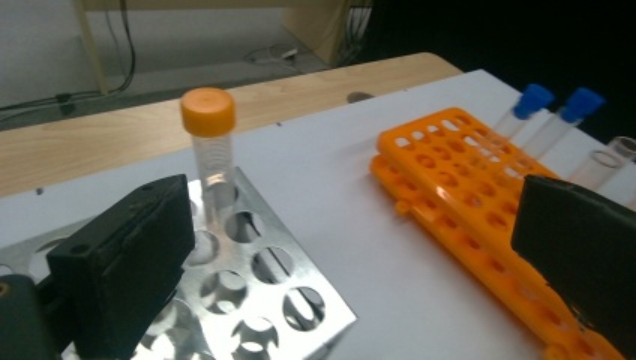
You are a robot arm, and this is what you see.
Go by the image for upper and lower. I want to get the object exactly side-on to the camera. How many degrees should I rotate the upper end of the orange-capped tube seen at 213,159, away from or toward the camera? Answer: Turn it away from the camera by 44°
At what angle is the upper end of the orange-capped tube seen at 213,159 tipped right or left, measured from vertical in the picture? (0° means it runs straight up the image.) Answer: Left by 7°
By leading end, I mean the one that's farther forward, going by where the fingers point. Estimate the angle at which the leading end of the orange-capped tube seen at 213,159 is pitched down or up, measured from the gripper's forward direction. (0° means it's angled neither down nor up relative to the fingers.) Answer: Down by 62°
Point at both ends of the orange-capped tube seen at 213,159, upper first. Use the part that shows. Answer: 205,87 and 222,229
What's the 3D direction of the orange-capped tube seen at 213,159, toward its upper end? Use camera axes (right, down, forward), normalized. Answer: [0.13, -0.70, -0.70]
